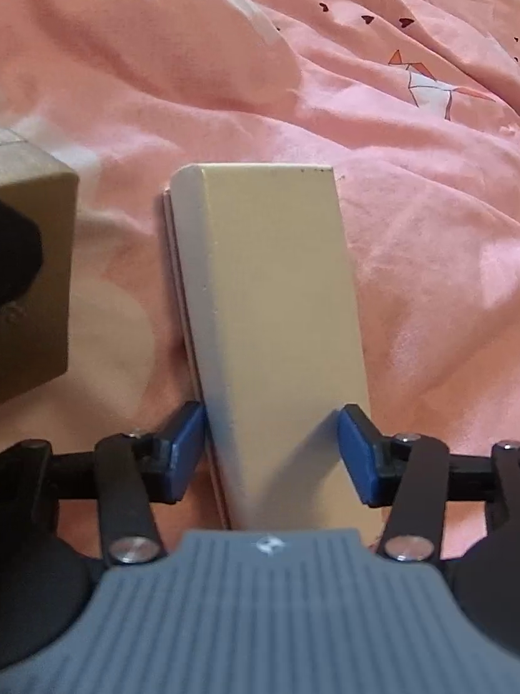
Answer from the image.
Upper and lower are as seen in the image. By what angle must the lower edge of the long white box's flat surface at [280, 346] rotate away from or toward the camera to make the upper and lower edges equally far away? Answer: turn it 3 deg away from the camera
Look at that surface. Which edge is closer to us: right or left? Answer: left
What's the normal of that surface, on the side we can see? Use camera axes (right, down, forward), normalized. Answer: [0.50, -0.04, -0.87]
